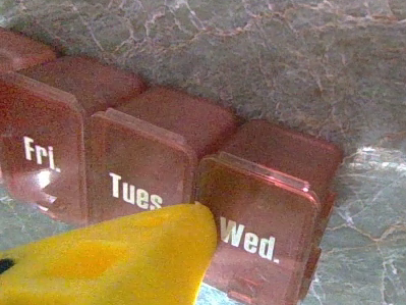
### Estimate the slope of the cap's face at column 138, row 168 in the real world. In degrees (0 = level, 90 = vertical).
2°.

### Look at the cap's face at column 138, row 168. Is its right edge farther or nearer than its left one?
Nearer.

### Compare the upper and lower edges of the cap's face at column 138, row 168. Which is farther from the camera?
Lower.

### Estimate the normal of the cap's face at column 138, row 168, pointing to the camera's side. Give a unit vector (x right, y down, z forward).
[-0.51, 0.47, -0.72]

